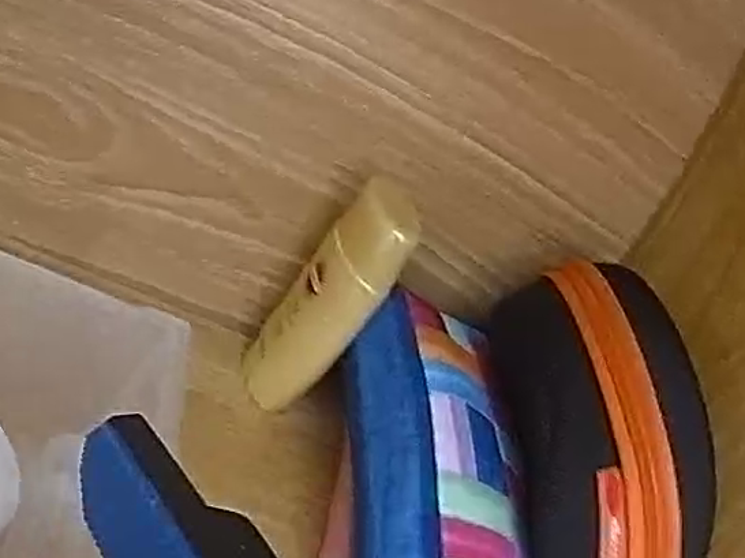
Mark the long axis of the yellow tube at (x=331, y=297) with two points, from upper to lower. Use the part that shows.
(x=401, y=188) and (x=253, y=401)

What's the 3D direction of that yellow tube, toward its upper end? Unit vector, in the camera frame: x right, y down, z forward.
(0.55, -0.73, -0.41)

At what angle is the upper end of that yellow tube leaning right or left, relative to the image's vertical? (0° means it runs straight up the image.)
Right by 35°.

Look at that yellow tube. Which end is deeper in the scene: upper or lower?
Lower.

